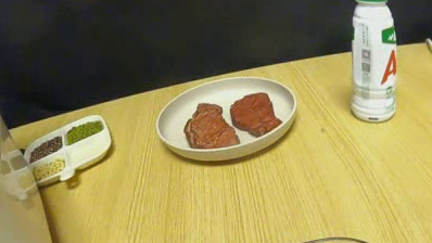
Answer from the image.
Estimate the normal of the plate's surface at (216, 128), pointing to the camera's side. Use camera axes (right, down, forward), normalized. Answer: [-0.25, -0.79, -0.56]
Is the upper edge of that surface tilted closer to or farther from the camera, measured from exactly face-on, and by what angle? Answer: farther by 53 deg
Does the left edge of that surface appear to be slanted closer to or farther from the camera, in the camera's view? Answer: farther
